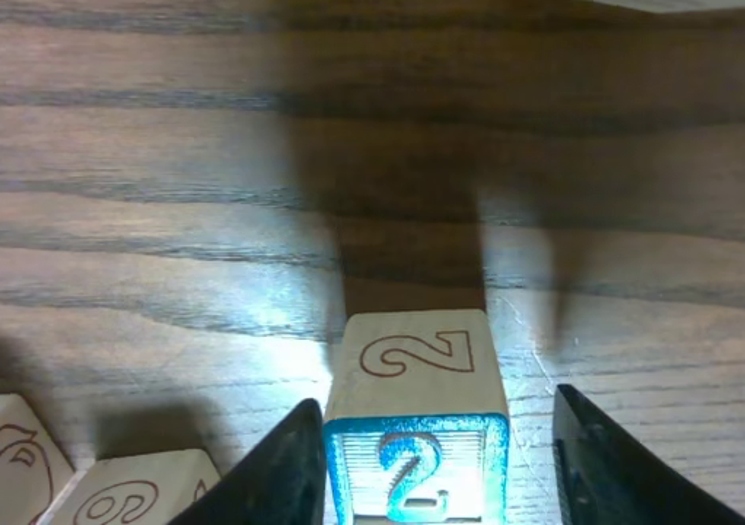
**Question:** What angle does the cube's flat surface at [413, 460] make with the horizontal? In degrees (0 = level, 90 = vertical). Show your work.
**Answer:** Normal (right, down, forward): [-0.09, 0.34, -0.93]
Up: [-0.09, 0.44, -0.89]
Result: 6°

